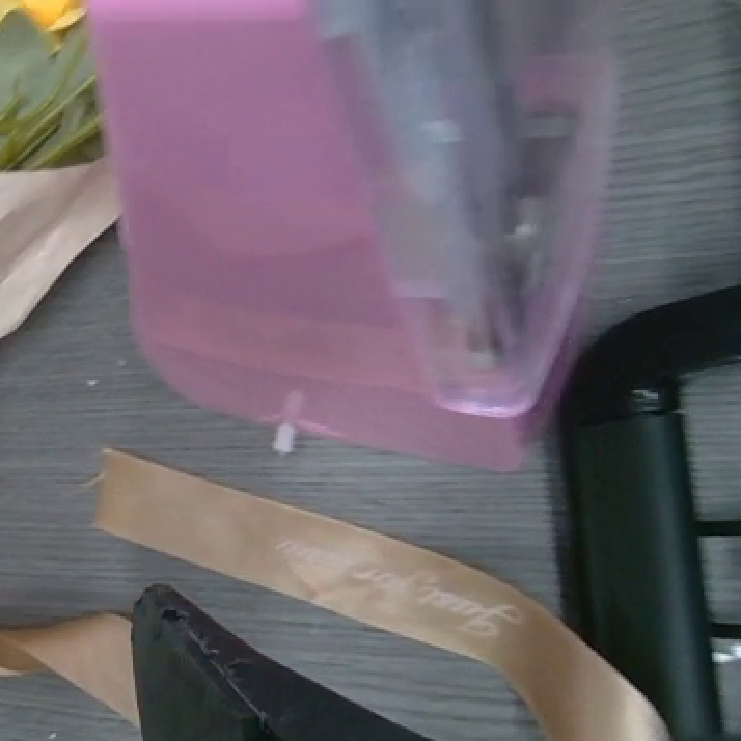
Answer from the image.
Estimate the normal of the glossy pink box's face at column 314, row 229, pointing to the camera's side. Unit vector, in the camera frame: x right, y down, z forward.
(-0.22, 0.94, -0.28)
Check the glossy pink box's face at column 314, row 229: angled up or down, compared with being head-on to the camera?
Down
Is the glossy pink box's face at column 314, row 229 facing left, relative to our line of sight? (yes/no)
Yes
